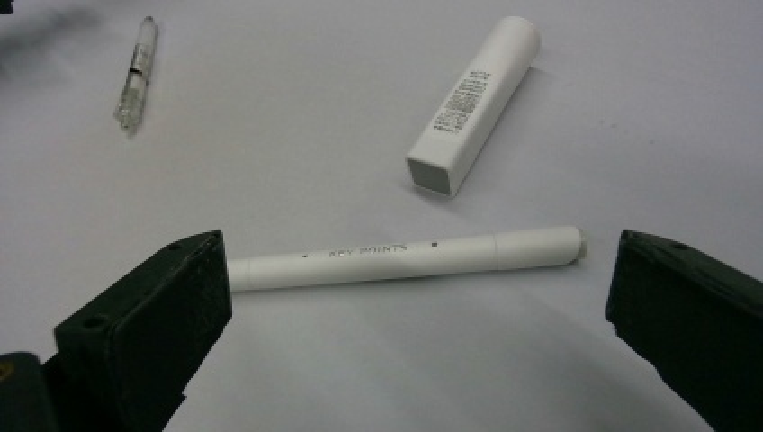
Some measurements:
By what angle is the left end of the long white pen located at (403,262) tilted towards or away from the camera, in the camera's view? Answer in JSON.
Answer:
{"direction": "away", "degrees": 11}
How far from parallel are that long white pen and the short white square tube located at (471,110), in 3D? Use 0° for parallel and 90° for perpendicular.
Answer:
58 degrees
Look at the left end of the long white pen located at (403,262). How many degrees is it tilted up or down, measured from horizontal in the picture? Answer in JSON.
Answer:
{"direction": "down", "degrees": 5}
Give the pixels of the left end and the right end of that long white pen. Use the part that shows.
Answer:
(227,277) and (585,246)
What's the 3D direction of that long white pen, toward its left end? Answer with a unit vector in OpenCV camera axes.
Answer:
x=-0.97, y=0.11, z=0.20
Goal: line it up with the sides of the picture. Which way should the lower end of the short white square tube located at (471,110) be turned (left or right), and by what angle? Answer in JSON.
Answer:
{"turn": "right", "degrees": 33}
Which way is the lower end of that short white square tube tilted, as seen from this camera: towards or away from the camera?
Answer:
Towards
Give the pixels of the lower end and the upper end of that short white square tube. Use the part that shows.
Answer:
(421,187) and (529,21)
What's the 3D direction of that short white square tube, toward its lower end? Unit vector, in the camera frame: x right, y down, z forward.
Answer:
x=-0.53, y=0.78, z=-0.34
